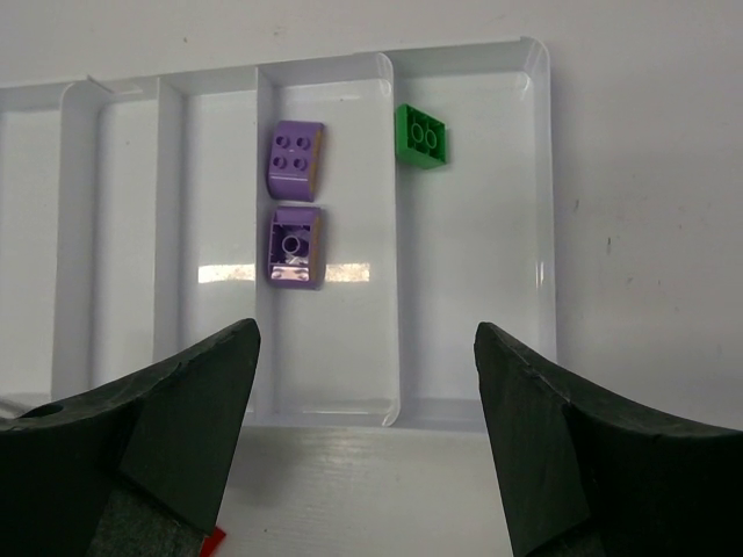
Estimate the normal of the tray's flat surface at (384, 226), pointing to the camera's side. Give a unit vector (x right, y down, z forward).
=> [-0.15, -0.06, -0.99]
